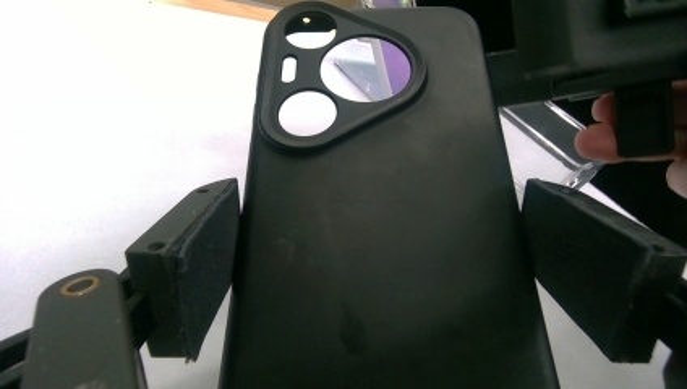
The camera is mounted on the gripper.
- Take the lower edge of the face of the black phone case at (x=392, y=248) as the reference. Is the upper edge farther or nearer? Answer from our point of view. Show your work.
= Normal (right, down, forward): (-0.03, -0.33, -0.94)
Result: Farther
